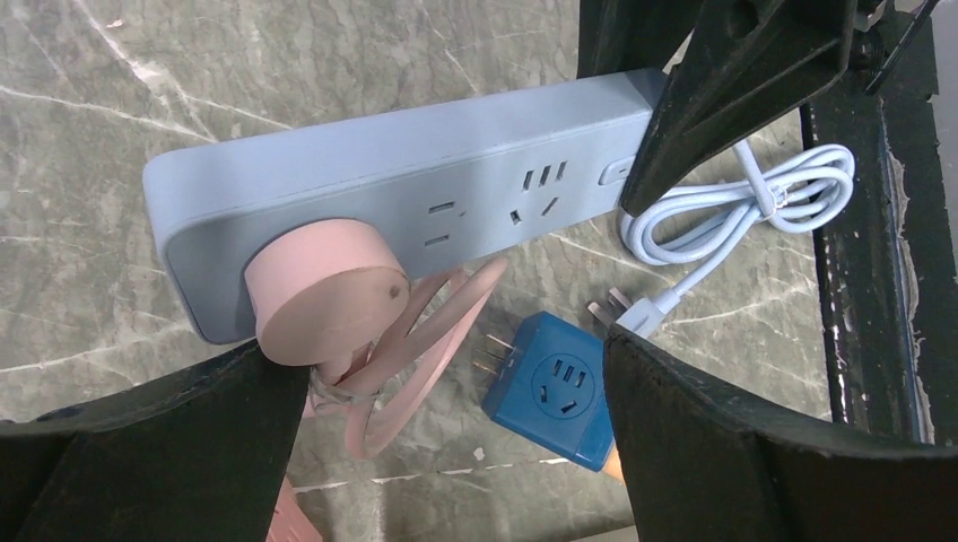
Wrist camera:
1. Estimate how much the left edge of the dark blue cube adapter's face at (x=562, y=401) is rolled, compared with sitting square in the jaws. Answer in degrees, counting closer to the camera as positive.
5
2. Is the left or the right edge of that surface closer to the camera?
the left edge
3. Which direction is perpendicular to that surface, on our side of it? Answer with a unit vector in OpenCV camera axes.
(0.09, -0.18, -0.98)
